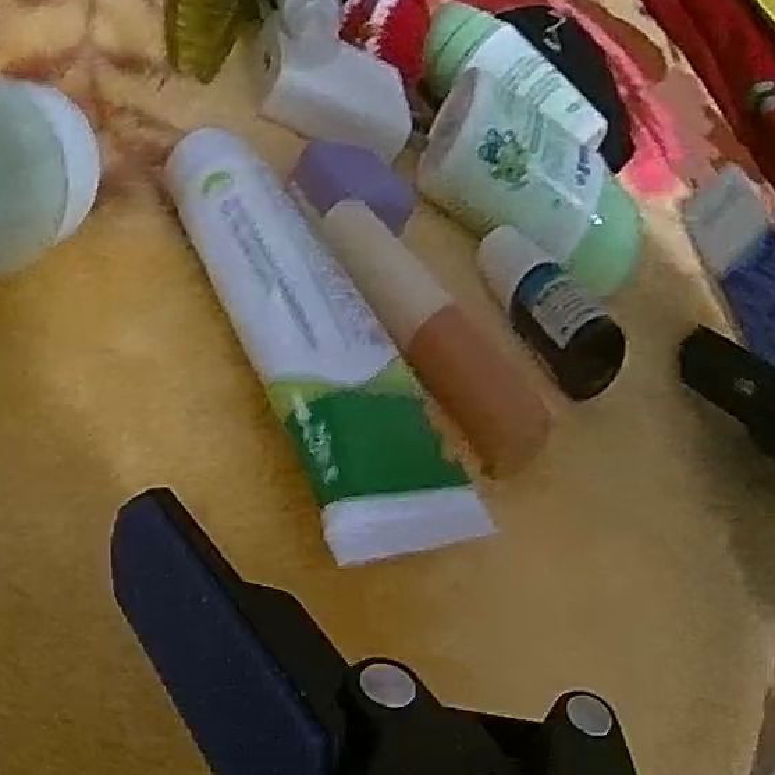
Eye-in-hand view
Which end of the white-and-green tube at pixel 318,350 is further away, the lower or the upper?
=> upper
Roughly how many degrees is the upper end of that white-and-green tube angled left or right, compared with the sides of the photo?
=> 29° left
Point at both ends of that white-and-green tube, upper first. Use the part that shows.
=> 184,138 and 428,573
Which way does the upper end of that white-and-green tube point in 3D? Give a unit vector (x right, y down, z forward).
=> (-0.48, -0.74, 0.48)
